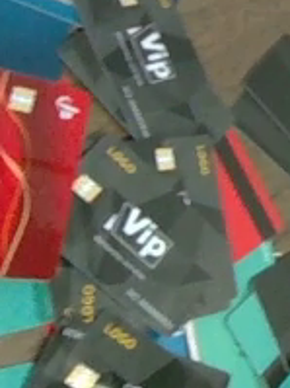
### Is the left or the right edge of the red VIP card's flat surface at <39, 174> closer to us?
the left edge

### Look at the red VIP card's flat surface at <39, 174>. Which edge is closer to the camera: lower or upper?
the lower edge

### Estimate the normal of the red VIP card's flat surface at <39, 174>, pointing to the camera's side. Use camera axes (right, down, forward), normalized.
(0.54, -0.24, -0.80)

